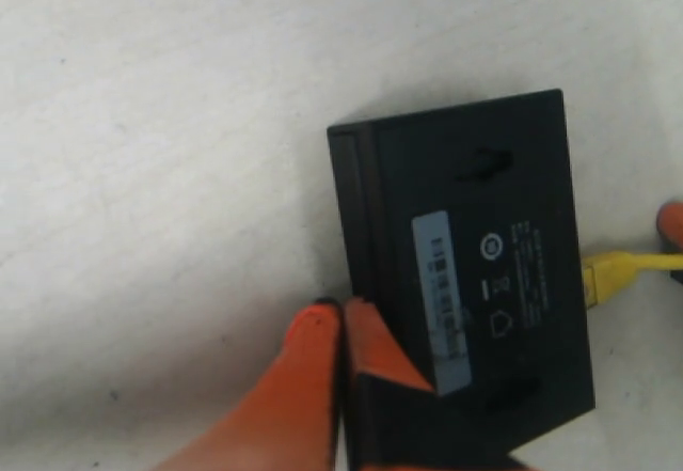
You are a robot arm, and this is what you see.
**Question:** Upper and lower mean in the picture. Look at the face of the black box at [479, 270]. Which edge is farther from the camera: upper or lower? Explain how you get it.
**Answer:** Normal (right, down, forward): [0.40, 0.12, -0.91]
Result: lower

